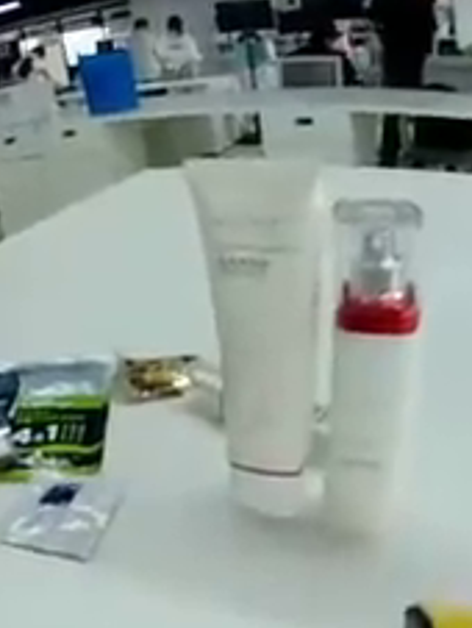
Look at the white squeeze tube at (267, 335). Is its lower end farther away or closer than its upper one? Farther away.
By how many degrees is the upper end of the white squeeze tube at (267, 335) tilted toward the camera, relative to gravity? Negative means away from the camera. -3
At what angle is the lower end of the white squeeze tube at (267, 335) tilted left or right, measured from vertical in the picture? Right by 3 degrees.
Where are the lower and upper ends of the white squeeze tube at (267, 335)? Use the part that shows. (271, 516) and (250, 155)
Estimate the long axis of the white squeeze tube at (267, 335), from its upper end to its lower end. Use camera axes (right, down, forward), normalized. x=0.08, y=0.92, z=0.37
